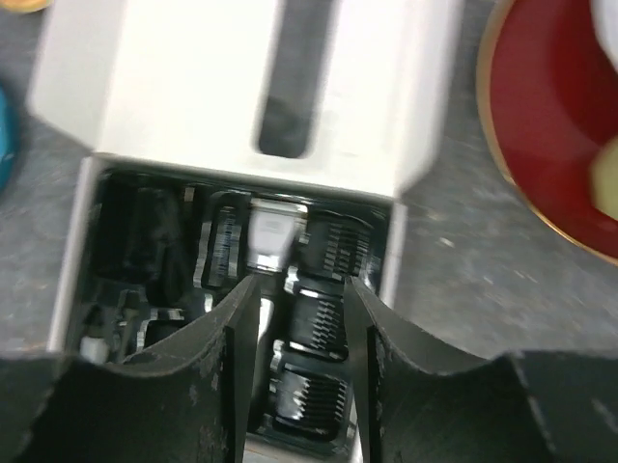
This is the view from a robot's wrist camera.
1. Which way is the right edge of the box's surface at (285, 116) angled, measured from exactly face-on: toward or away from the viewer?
Toward the viewer
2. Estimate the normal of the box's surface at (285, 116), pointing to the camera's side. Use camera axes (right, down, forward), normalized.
[-0.20, -0.02, -0.98]
